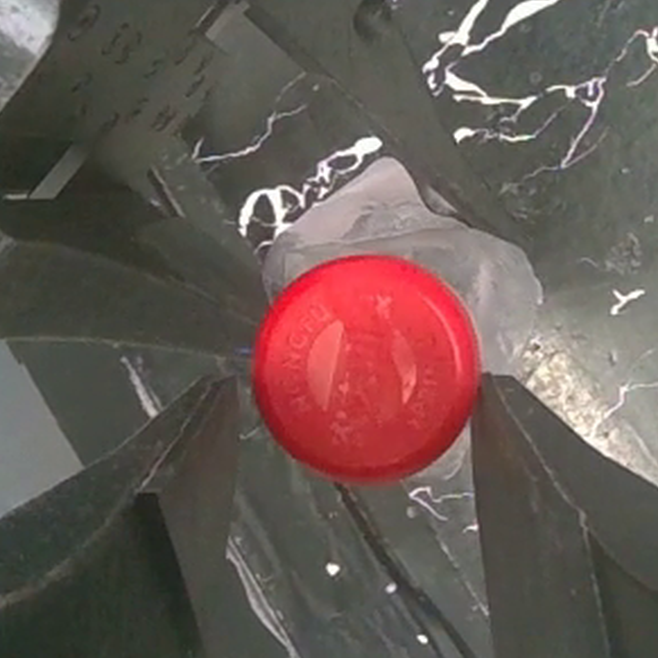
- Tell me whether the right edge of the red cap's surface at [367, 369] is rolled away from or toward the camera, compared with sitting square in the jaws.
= toward
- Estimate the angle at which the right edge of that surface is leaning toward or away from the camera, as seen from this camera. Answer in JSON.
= {"direction": "toward", "degrees": 10}
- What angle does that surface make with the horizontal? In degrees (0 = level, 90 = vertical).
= 13°
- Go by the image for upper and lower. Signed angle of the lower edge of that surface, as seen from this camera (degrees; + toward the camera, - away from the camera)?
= -2
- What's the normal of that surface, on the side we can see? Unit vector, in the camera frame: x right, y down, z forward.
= x=-0.20, y=0.00, z=-0.98
